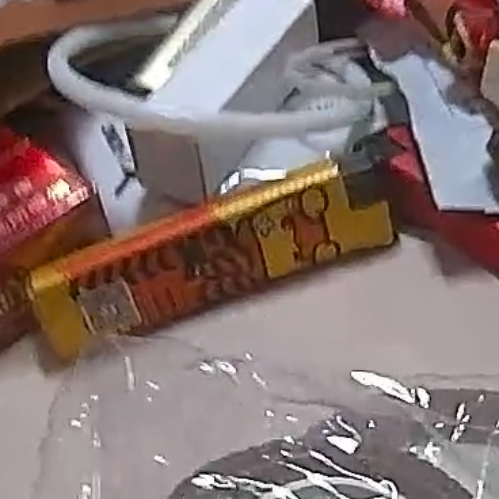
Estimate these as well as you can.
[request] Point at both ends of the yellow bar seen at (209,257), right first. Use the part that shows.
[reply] (386,198) and (34,322)
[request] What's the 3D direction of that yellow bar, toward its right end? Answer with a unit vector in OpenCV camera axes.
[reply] [0.94, -0.32, 0.06]
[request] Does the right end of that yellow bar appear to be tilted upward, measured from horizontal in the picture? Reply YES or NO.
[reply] YES
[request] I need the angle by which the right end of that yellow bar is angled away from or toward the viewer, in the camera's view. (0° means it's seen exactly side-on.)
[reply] away from the viewer by 1 degree
